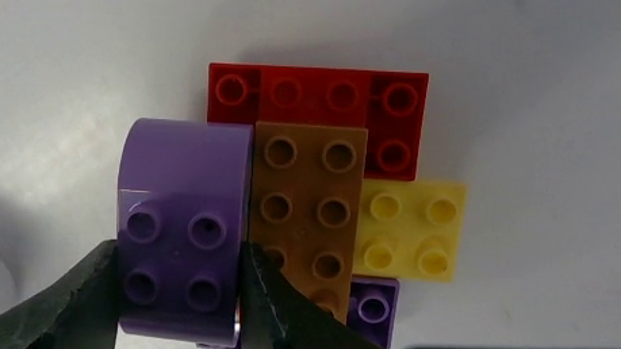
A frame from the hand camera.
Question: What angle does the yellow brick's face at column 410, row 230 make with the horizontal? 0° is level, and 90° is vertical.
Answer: 5 degrees.

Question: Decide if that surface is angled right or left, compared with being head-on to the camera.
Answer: Right.

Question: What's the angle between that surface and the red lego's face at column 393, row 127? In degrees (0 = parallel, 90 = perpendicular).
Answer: 6 degrees.

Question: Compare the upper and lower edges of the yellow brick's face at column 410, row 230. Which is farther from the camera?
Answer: The lower edge.

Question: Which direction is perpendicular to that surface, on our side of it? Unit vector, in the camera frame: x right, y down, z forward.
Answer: (0.13, 0.15, -0.98)

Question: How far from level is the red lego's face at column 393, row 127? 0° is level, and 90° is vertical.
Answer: 7 degrees.

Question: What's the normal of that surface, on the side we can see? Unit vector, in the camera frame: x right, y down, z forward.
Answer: (0.05, 0.11, -0.99)

